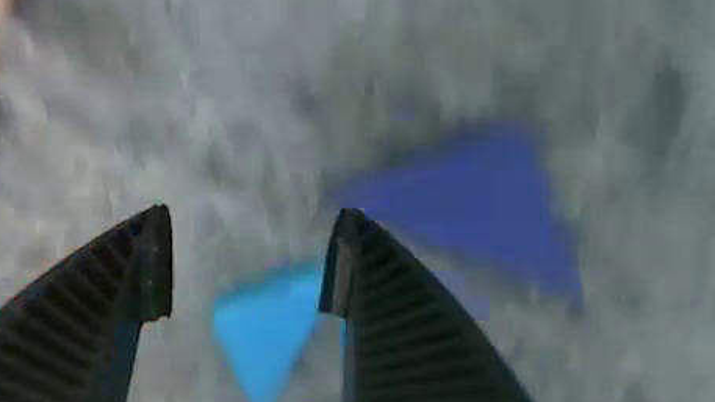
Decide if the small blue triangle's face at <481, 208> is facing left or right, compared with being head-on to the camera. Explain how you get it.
Normal (right, down, forward): [0.20, 0.39, -0.90]
Result: right

